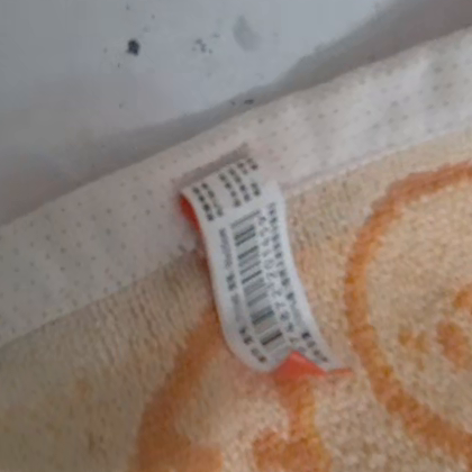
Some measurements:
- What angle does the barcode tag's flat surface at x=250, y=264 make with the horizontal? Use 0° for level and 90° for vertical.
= 3 deg
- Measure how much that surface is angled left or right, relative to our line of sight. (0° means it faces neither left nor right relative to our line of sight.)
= right by 27 deg
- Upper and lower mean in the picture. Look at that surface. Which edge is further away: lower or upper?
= lower
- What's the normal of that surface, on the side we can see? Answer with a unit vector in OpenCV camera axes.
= [0.43, 0.15, -0.89]
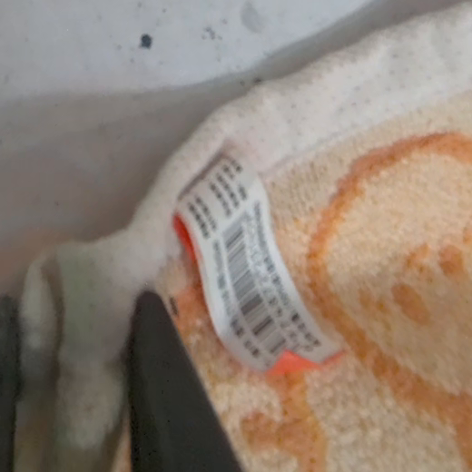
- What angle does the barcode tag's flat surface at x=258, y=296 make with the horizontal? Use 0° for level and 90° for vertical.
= 9 deg
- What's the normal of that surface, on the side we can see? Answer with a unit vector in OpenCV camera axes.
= [0.49, 0.26, -0.83]
